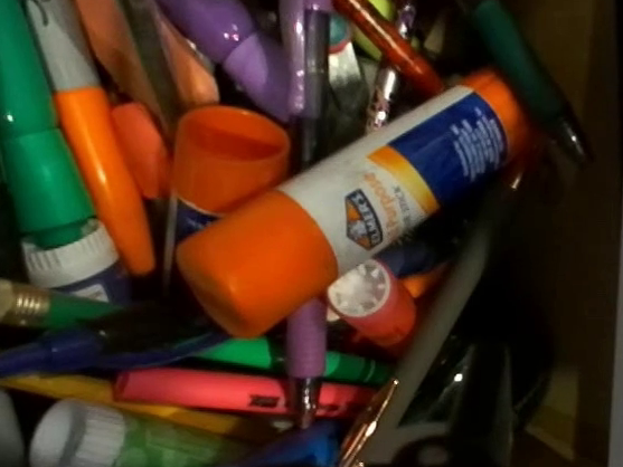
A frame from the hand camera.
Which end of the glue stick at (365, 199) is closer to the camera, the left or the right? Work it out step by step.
Ends: right (517, 100); left (203, 306)
Axis, left to right (right, down, forward): (0.77, -0.54, 0.34)
Result: Left.
